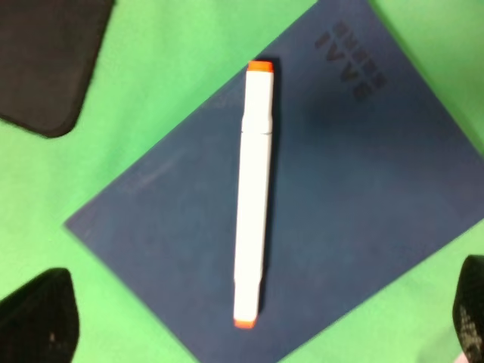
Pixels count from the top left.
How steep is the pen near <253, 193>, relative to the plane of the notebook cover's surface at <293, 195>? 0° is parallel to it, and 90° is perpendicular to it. 0°.
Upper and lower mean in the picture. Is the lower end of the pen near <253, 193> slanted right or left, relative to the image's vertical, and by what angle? Left by 4°.
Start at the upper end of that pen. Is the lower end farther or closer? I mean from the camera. Farther.
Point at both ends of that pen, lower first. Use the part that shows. <245, 328> and <261, 61>
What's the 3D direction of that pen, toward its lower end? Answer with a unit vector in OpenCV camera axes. (-0.05, 0.97, 0.23)
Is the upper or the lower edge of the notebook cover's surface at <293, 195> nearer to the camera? Upper.
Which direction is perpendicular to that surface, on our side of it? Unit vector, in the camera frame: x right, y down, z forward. (-0.06, 0.23, -0.97)
